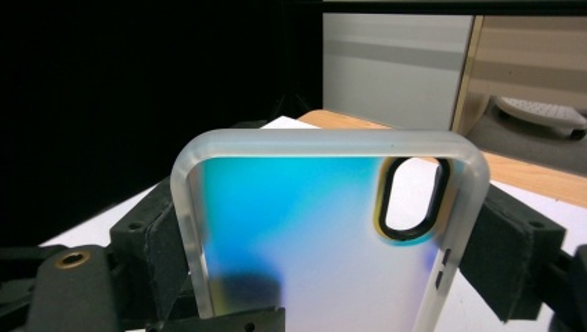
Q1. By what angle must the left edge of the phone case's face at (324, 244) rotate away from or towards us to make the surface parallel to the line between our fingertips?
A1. turn it 3 degrees away from us

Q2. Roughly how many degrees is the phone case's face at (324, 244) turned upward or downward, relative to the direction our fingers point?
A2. 7 degrees downward

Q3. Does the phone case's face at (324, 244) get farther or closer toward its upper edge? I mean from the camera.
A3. closer

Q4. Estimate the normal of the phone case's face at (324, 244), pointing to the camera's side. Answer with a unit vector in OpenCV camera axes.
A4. (0.05, 0.43, -0.90)

